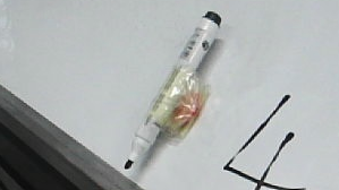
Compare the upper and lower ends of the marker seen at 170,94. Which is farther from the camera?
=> the upper end
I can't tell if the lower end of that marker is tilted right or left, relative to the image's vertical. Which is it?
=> left
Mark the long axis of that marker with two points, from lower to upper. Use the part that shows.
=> 127,169 and 215,13
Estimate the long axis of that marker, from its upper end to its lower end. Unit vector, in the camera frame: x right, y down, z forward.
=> x=-0.49, y=0.85, z=-0.16
